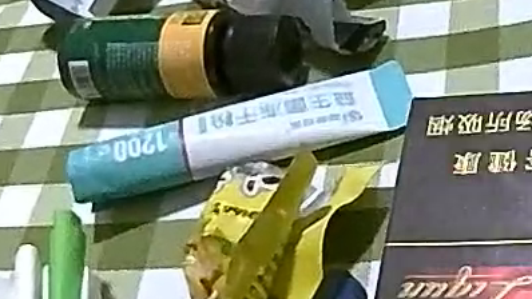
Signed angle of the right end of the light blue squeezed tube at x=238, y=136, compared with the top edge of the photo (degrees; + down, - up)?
-15
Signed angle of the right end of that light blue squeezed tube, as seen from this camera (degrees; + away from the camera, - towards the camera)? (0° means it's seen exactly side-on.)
-2
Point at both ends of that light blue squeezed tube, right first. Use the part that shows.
x=410, y=91 and x=68, y=181
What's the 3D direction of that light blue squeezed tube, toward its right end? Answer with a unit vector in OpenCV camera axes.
x=0.97, y=-0.26, z=-0.01
